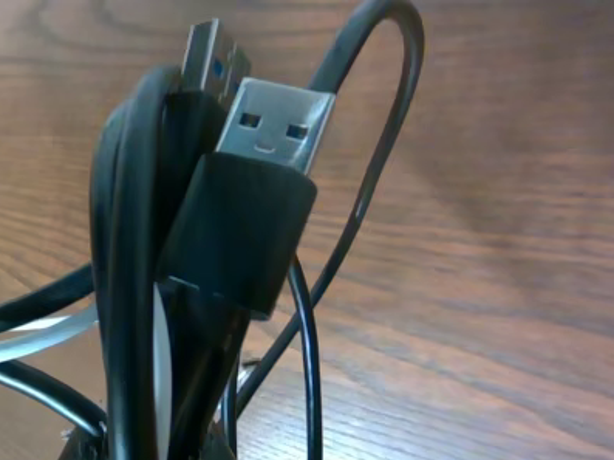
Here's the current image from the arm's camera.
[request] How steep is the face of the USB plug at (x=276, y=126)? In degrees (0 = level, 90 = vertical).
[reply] 28 degrees
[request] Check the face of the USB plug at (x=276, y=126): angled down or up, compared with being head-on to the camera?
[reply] up
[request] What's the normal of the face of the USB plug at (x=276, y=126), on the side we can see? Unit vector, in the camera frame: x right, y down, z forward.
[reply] [0.14, -0.24, -0.96]
